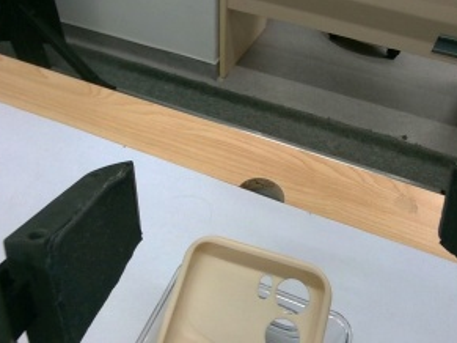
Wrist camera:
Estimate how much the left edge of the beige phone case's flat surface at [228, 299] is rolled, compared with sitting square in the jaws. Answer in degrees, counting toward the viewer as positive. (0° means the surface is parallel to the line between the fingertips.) 2
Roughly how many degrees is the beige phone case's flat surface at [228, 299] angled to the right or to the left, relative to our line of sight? 3° to the left
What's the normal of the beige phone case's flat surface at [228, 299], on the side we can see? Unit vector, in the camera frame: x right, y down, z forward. x=-0.05, y=-0.28, z=-0.96
